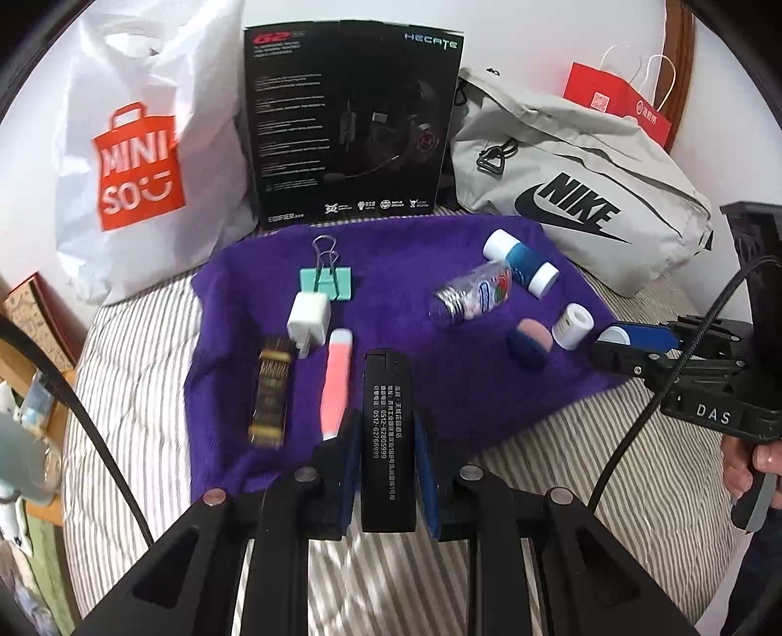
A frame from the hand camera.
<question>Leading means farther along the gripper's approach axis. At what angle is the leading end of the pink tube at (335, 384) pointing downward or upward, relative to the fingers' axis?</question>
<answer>Upward by 39 deg.</answer>
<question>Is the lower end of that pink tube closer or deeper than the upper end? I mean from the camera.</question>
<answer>Closer.</answer>
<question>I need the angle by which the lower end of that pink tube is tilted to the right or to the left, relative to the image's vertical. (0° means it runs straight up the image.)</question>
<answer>To the left by 7 deg.</answer>
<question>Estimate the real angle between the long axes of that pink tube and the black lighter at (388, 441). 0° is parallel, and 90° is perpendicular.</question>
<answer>6 deg.</answer>
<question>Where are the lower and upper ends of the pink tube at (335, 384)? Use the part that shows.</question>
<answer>(328, 440) and (343, 328)</answer>
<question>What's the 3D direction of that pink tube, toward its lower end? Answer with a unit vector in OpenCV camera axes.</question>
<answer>[-0.03, 0.77, -0.64]</answer>
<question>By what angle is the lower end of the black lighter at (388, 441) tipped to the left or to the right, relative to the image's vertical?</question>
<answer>To the right by 1 deg.</answer>
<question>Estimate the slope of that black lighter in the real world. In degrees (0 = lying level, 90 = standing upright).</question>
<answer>6 deg.</answer>
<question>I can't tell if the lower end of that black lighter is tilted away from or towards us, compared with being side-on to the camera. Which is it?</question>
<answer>Towards us.</answer>
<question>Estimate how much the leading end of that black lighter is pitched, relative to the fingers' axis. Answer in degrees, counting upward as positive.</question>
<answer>44</answer>
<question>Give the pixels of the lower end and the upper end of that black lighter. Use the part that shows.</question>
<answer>(390, 533) and (386, 348)</answer>
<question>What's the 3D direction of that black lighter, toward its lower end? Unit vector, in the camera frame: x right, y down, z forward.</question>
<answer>[0.03, 0.82, -0.57]</answer>
